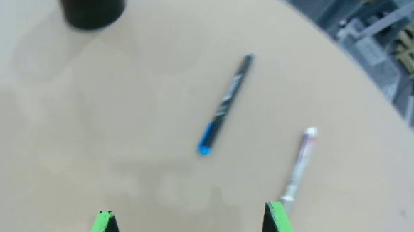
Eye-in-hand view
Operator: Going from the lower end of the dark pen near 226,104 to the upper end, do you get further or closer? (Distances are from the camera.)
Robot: Further.
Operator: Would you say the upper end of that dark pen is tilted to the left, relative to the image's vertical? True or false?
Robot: False.
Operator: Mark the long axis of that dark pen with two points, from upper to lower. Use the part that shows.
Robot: 251,53 and 201,154
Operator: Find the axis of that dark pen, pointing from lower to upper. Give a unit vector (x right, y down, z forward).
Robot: (0.43, -0.84, 0.33)
